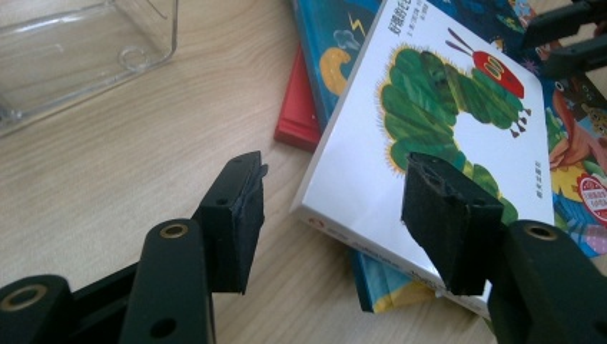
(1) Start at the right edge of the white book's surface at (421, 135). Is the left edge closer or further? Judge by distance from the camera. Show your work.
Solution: Normal (right, down, forward): (0.36, -0.38, -0.85)
Result: closer
